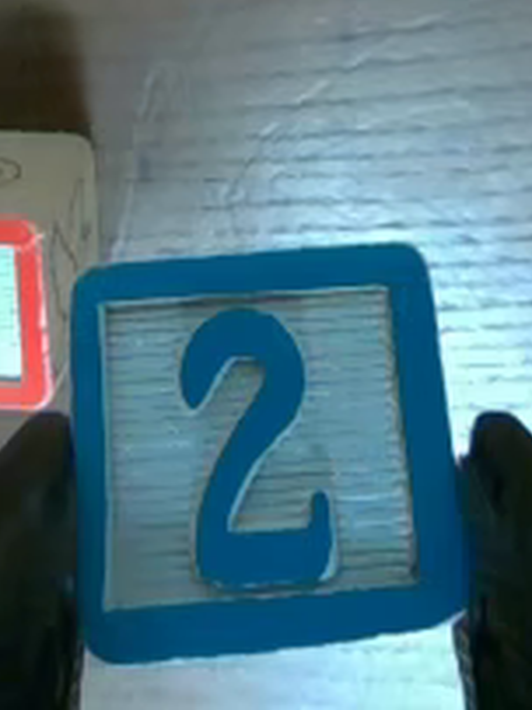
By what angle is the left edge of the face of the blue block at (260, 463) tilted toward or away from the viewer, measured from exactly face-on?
2 deg away

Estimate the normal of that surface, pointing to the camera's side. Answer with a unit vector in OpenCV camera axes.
(-0.03, -0.18, -0.98)

